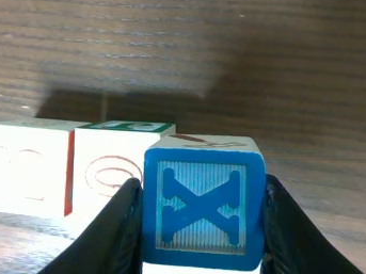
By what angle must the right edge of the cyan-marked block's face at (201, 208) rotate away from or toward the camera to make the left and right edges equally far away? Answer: turn it 3 degrees away from the camera
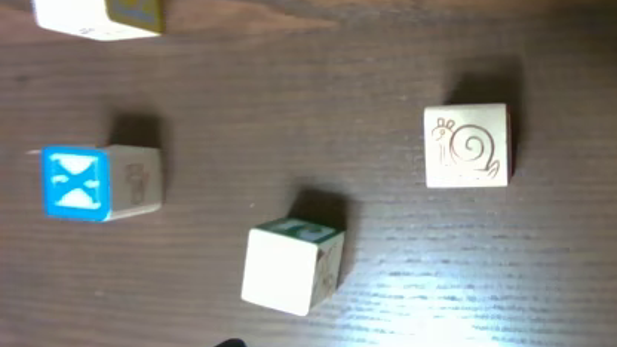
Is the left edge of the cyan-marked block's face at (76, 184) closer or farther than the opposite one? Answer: farther
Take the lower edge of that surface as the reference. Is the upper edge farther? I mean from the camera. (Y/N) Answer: N
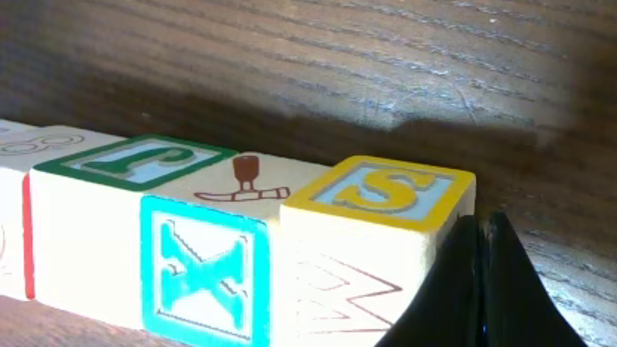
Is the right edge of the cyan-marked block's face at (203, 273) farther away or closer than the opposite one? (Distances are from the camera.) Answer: closer
